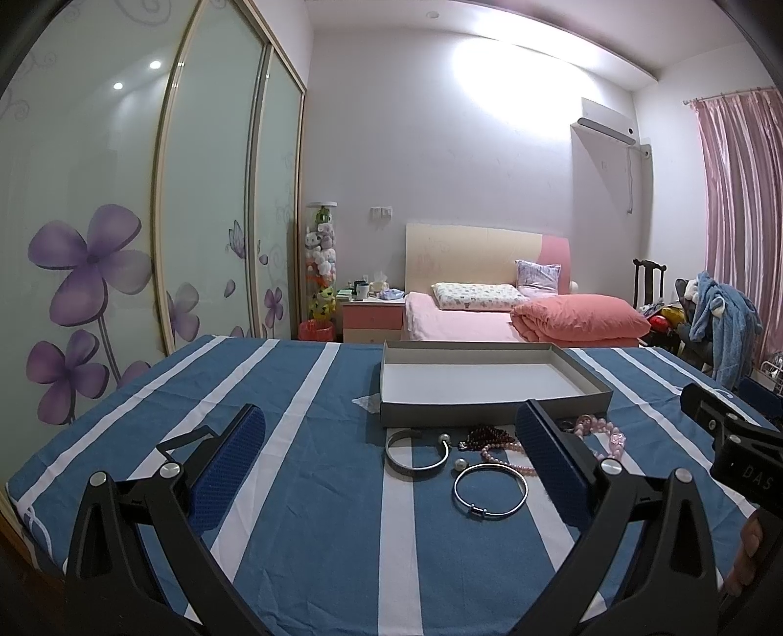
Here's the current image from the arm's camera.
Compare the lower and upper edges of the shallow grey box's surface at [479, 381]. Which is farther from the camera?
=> upper
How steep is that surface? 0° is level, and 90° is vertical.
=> 1°
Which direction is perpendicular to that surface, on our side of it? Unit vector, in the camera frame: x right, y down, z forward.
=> [0.02, -0.96, -0.29]
